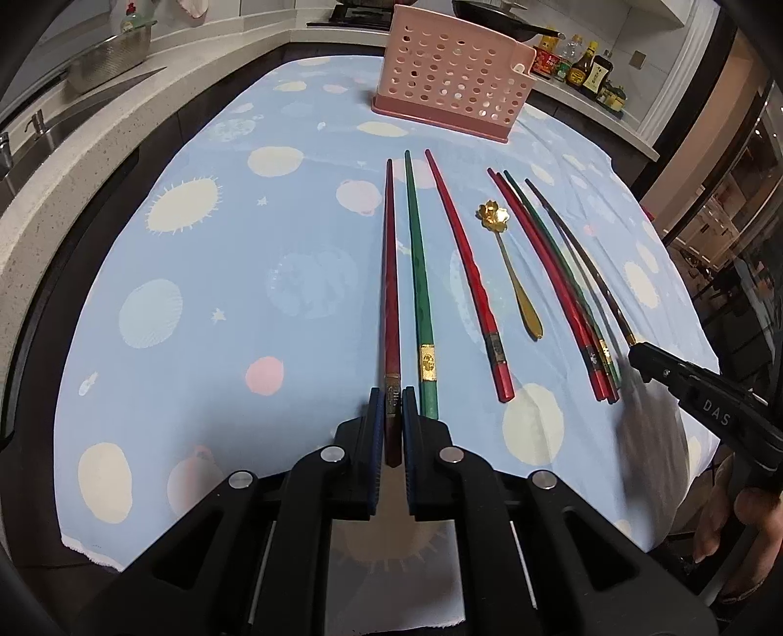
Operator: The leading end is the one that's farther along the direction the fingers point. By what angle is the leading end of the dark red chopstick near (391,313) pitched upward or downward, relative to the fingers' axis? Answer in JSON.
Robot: {"direction": "up", "degrees": 42}
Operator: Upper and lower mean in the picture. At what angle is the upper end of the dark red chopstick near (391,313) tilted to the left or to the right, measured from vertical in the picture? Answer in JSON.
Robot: {"direction": "left", "degrees": 1}
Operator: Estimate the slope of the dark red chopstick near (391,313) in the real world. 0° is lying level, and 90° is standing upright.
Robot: 3°
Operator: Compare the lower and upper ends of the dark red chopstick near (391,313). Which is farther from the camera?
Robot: Upper
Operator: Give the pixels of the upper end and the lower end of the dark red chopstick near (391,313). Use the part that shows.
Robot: (388,159) and (394,466)
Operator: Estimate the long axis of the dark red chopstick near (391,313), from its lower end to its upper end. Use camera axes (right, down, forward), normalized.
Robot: x=-0.02, y=-0.84, z=0.54
